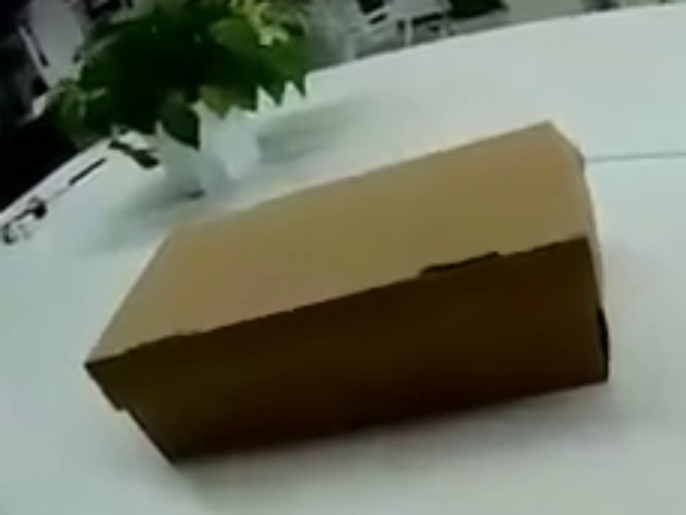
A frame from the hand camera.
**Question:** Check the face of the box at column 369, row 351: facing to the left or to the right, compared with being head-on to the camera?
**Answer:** To the left

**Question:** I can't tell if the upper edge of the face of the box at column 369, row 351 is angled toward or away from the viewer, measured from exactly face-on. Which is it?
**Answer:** Toward the viewer

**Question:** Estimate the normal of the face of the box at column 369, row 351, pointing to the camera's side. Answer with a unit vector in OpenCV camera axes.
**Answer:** [-0.15, 0.55, -0.82]

